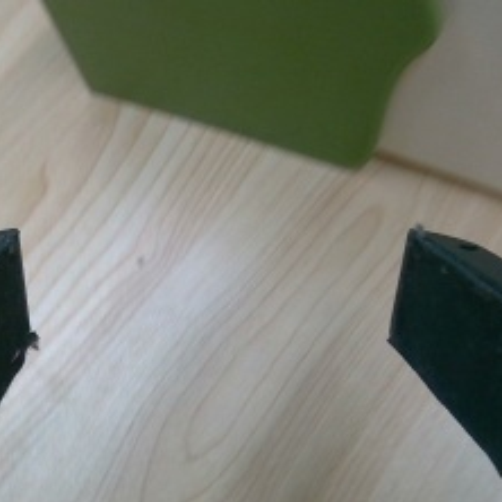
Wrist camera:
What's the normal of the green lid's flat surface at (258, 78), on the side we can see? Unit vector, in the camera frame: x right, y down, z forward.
[-0.46, 0.79, -0.40]
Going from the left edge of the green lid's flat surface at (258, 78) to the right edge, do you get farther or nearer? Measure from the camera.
Nearer.
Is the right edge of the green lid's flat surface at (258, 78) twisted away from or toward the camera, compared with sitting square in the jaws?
Toward the camera.
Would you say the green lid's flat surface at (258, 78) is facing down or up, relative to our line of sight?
Down.
